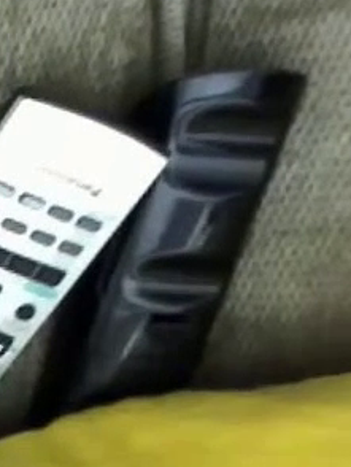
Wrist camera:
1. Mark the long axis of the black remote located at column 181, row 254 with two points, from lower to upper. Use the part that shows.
column 107, row 427 and column 262, row 65
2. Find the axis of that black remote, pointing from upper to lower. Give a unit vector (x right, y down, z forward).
(-0.31, 0.91, 0.28)
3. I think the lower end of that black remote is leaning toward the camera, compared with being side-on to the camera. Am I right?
No
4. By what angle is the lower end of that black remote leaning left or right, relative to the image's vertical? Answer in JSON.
{"direction": "left", "degrees": 23}
